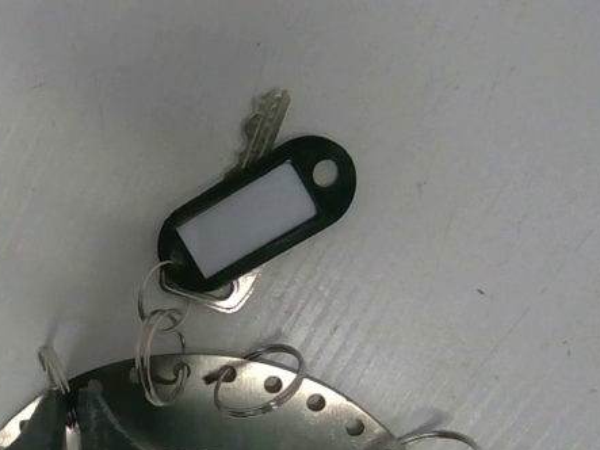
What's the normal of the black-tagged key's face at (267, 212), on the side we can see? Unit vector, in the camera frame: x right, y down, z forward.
x=0.21, y=0.02, z=-0.98
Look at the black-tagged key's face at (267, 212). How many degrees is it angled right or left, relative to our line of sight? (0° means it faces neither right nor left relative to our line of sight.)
Right by 9°.
